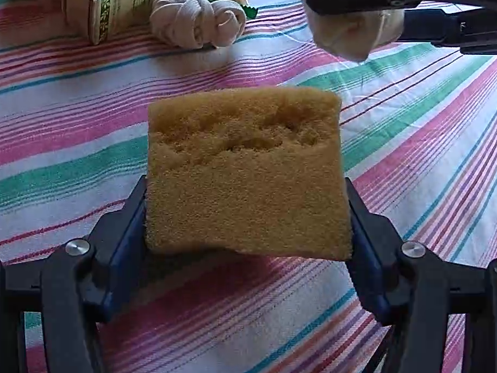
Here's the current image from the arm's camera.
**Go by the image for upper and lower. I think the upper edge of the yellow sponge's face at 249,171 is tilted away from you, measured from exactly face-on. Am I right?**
yes

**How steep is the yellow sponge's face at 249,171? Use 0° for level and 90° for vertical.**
23°

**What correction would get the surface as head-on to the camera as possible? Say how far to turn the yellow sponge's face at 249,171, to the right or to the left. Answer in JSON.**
{"turn": "right", "degrees": 1}

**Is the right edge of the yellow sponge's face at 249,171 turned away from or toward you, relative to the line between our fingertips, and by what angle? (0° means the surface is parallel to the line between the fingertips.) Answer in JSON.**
{"direction": "toward", "degrees": 3}

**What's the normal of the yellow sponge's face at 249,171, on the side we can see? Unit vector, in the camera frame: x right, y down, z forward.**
[-0.02, -0.24, -0.97]

